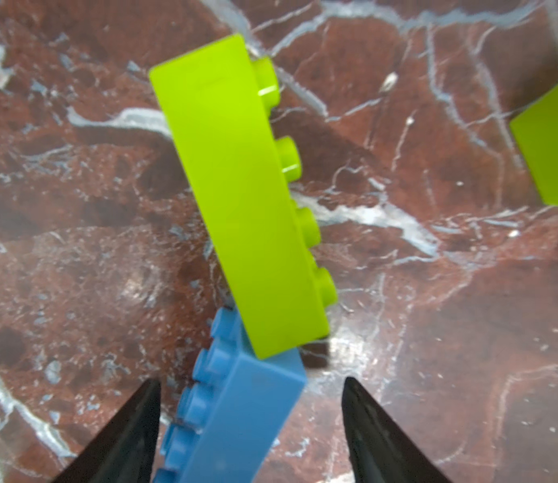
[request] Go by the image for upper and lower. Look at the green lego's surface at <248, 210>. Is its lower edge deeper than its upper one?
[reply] Yes.
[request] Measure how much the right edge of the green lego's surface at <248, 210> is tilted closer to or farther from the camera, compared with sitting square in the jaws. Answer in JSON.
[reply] {"direction": "farther", "degrees": 2}
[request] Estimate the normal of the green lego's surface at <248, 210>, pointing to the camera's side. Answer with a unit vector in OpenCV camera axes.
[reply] (0.14, 0.25, -0.96)
